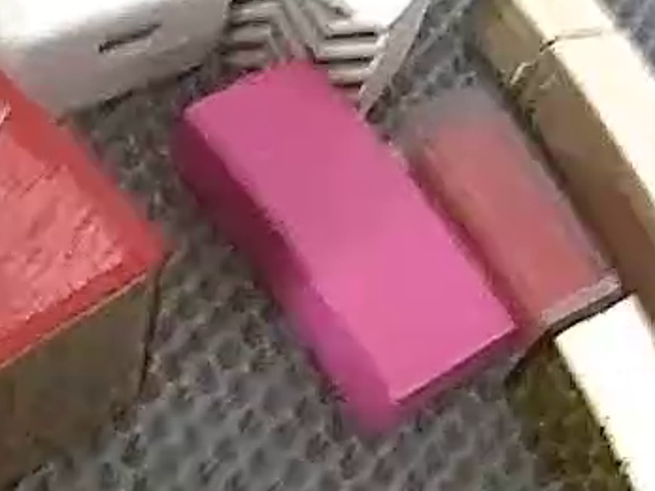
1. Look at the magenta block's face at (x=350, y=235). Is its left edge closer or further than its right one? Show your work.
Normal (right, down, forward): x=0.24, y=-0.50, z=-0.83
Result: Closer
